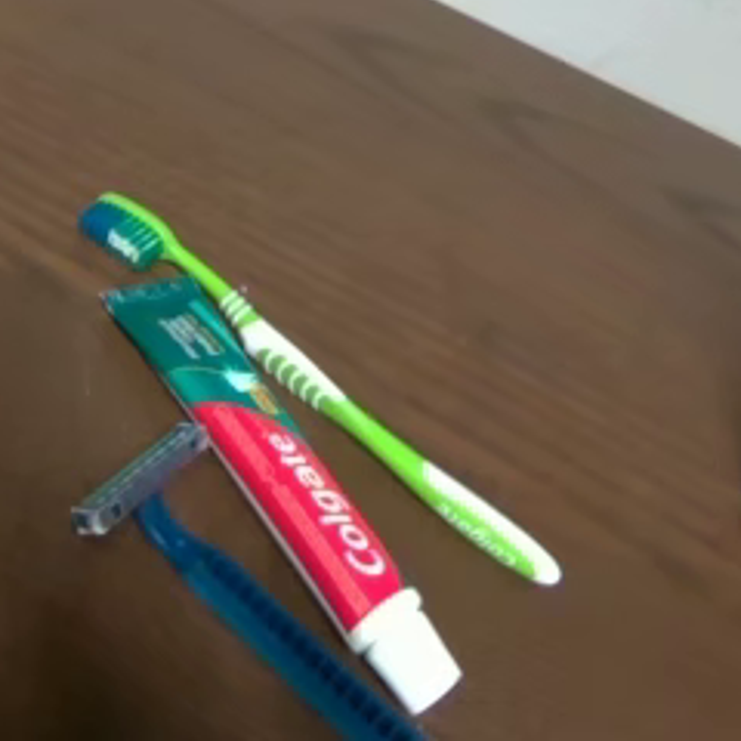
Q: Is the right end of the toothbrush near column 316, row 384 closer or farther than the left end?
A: Closer
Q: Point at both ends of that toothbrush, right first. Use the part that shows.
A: column 550, row 590 and column 100, row 193
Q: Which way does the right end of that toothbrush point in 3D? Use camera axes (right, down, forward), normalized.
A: x=0.76, y=0.64, z=-0.13
